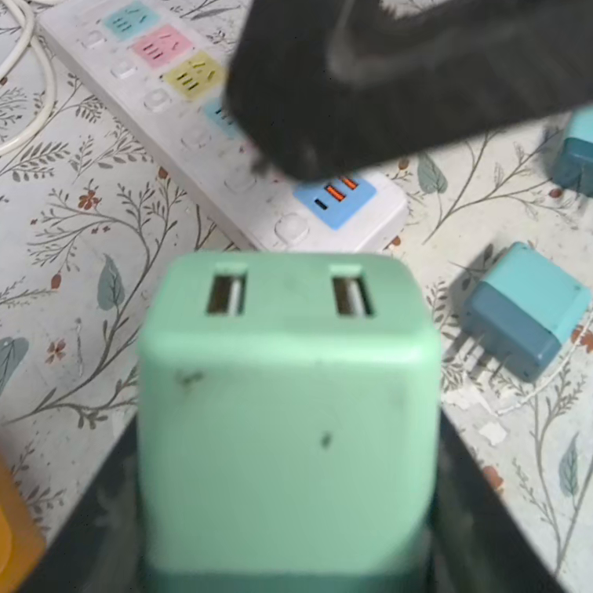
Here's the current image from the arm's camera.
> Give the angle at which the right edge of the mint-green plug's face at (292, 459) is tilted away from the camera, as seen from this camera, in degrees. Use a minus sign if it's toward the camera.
1
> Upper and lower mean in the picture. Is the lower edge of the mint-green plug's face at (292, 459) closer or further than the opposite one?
further
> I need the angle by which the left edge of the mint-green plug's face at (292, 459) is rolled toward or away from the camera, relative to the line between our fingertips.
away by 1 degree
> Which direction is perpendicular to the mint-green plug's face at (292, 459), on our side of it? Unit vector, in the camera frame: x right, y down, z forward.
[0.02, 0.37, -0.93]
